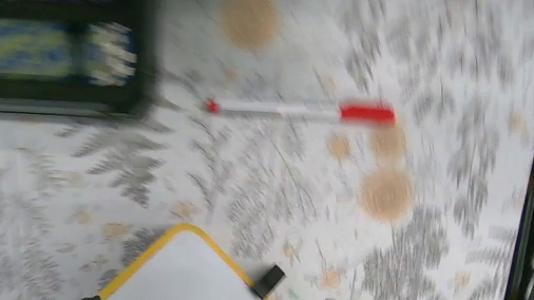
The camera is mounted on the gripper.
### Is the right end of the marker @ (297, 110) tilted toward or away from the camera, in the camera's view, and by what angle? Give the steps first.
Ends: right (396, 114); left (205, 106)
Axis, left to right (right, down, forward): (1.00, 0.05, 0.05)
Result: Away by 7°

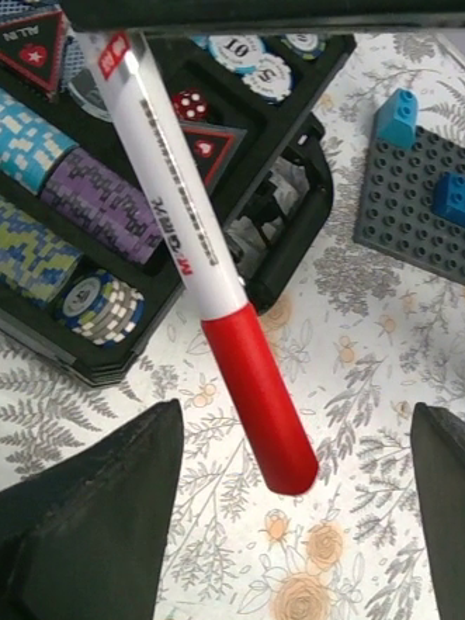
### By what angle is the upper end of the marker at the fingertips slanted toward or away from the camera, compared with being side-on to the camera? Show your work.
Ends: upper (106, 23); lower (300, 494)
Axis, lower to upper (right, down, forward): (-0.37, -0.91, -0.21)
Result: Toward by 10°

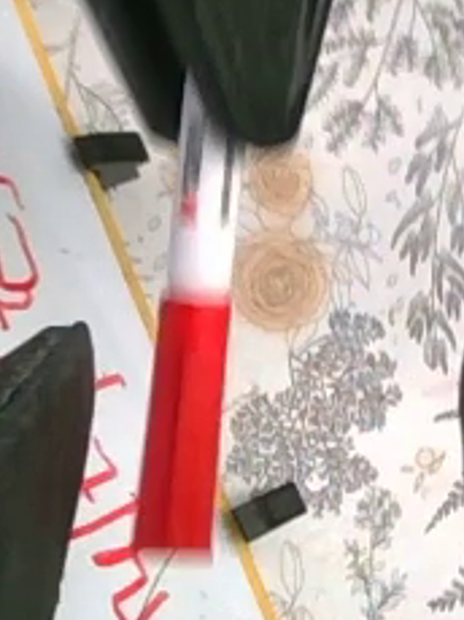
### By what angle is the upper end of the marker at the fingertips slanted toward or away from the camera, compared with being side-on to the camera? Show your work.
Ends: upper (217, 90); lower (174, 551)
Axis, lower to upper (right, down, forward): (0.09, -1.00, 0.00)
Result: Toward by 1°

